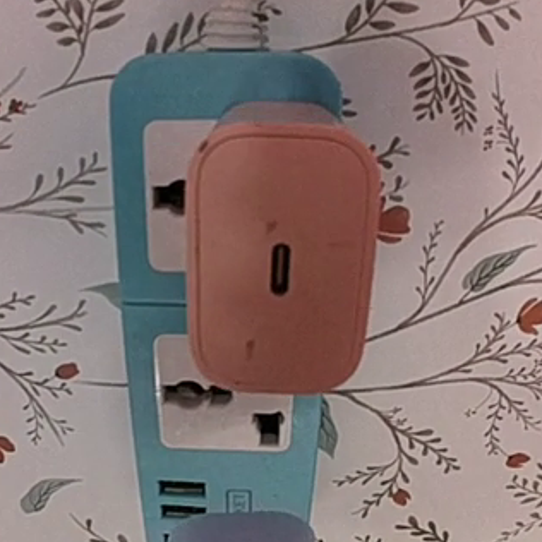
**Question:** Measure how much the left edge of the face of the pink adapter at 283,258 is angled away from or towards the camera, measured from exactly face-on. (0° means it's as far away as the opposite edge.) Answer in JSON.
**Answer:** {"direction": "away", "degrees": 1}

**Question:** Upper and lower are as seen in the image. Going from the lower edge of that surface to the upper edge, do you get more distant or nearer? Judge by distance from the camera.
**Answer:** Nearer.

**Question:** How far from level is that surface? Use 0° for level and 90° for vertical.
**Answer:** 2°.

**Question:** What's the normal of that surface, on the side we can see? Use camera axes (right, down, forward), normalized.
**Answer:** (-0.03, 0.35, -0.93)

